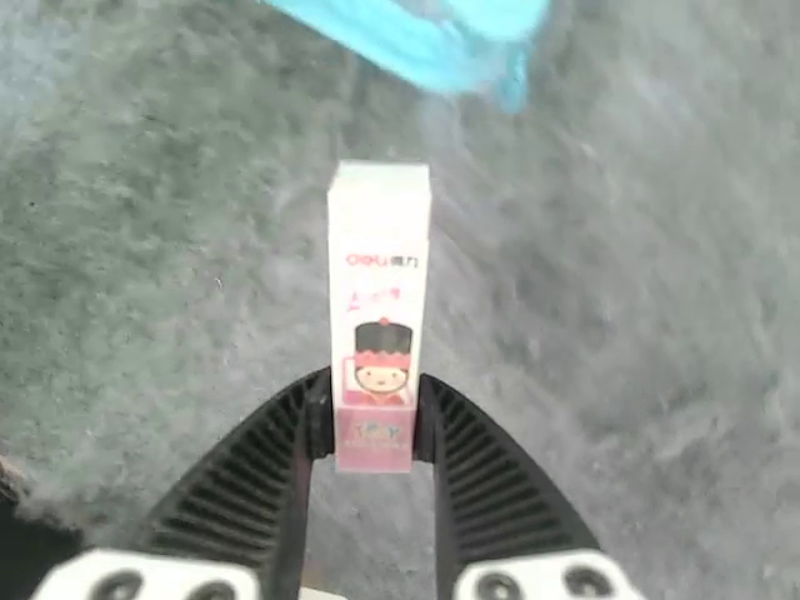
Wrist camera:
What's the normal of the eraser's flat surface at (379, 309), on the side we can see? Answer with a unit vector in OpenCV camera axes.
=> [-0.04, 0.49, -0.87]
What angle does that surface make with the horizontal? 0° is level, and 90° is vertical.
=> 22°
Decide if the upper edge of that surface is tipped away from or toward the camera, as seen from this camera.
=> Toward
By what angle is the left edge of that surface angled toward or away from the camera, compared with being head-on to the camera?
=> 5° away
